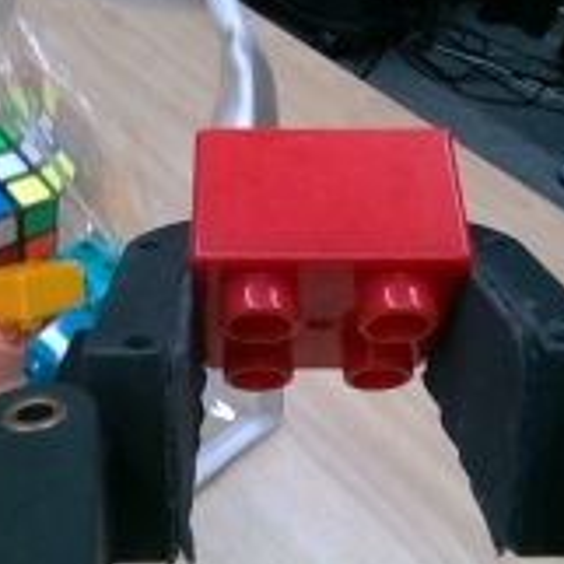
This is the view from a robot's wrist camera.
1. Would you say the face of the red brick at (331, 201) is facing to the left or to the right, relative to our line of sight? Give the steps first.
Normal (right, down, forward): [0.10, -0.50, -0.86]
Result: right
